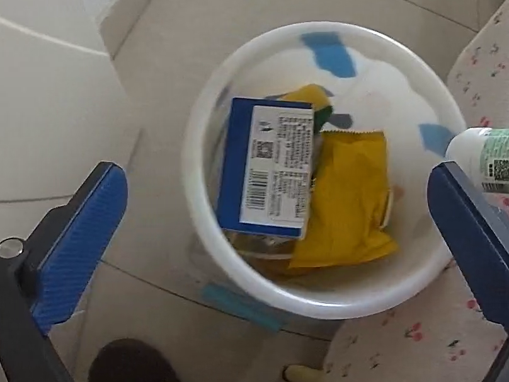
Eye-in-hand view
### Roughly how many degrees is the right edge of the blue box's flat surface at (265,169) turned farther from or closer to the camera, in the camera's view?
8 degrees farther from the camera

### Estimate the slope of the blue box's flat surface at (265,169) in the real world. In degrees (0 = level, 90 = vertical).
10 degrees

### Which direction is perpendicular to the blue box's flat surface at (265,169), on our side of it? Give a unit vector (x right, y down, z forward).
(0.11, 0.03, -0.99)

